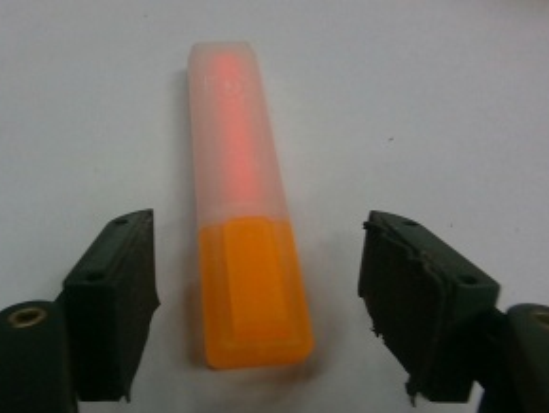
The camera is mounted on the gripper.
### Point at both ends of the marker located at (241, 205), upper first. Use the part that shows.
(223, 41) and (259, 364)

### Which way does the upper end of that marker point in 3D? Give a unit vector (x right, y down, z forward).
(-0.13, -0.82, 0.56)

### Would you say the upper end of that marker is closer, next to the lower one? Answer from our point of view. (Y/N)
N

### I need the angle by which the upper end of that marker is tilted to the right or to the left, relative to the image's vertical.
6° left

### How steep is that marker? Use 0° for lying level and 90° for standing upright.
2°

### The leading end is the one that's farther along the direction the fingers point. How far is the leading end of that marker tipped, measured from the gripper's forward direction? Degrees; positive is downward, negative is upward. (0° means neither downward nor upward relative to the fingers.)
-40

